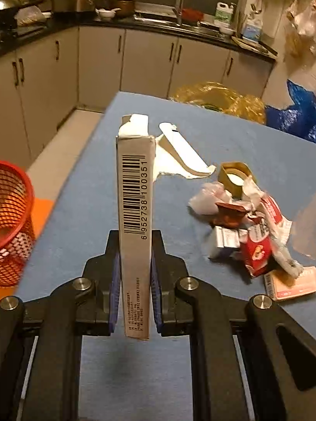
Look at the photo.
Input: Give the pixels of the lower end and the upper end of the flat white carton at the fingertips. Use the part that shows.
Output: column 136, row 340 and column 134, row 117
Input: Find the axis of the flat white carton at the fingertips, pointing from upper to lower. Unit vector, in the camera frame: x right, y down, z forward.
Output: (-0.02, 0.92, 0.38)
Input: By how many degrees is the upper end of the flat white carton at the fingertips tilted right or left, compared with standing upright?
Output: 15° left
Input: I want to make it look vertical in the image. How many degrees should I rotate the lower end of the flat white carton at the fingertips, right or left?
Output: 0°
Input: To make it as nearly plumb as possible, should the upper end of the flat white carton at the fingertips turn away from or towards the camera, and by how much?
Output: Turn it 28° towards the camera
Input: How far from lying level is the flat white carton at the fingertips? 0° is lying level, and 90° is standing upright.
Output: 59°
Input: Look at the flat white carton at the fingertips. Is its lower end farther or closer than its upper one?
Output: Farther
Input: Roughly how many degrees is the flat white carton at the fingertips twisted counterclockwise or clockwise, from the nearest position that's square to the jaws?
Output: 1° counterclockwise
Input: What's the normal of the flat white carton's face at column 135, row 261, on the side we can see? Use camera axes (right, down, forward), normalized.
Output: (-0.04, 0.35, -0.93)
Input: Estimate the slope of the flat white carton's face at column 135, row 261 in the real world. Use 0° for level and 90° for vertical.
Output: 60°
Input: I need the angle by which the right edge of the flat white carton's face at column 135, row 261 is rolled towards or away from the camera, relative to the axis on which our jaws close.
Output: 8° towards the camera
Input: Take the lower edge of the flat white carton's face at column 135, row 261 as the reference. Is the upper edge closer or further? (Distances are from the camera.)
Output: Closer
